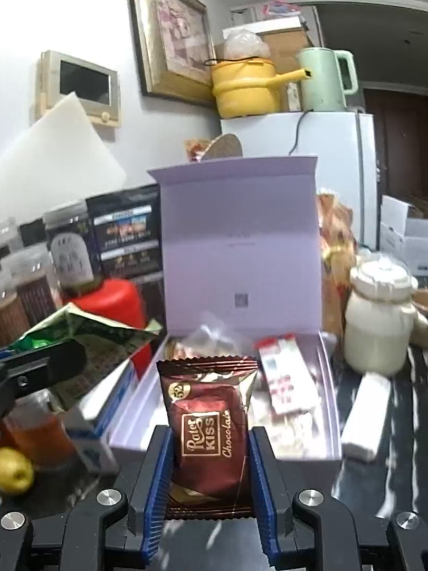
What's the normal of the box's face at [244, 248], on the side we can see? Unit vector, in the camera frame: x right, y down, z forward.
[-0.20, 0.02, -0.98]
